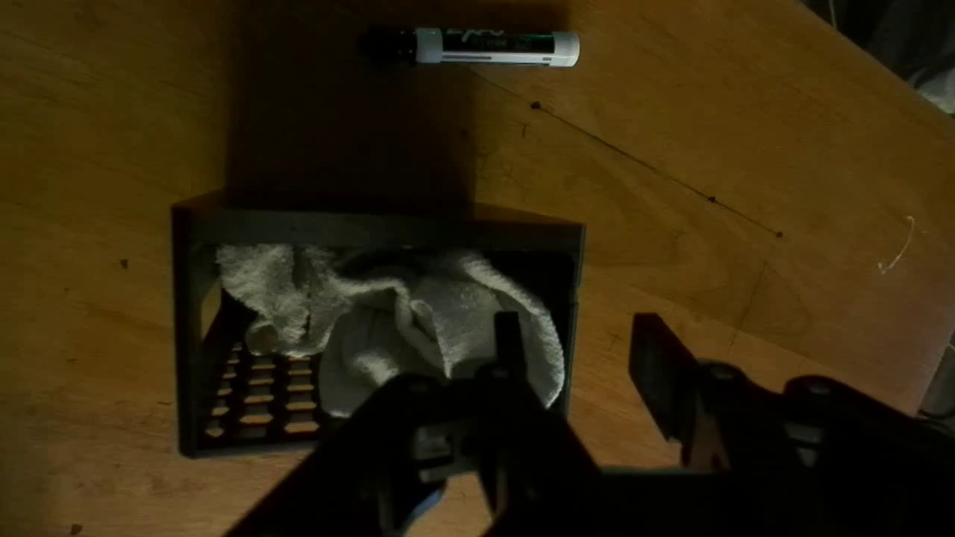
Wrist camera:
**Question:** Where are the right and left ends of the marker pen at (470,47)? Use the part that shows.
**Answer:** (579,51) and (359,42)

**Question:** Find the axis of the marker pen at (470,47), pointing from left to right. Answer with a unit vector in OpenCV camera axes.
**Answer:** (0.96, -0.07, 0.27)

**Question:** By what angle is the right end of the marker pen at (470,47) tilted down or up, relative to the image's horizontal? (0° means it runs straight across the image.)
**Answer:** 2° down

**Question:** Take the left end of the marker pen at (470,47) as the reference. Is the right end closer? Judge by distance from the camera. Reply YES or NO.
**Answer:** NO

